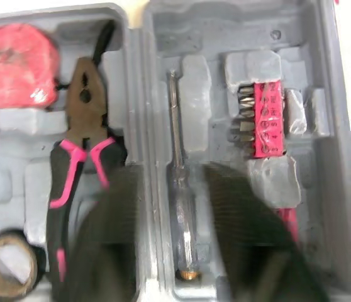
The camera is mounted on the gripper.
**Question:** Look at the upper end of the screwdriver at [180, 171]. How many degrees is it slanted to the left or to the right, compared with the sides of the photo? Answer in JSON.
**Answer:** {"direction": "left", "degrees": 6}

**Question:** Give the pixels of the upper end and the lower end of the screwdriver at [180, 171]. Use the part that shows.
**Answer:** [170, 70] and [191, 279]

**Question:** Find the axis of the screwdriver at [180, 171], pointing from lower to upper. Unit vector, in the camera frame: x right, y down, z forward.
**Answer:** [-0.10, -0.99, 0.03]

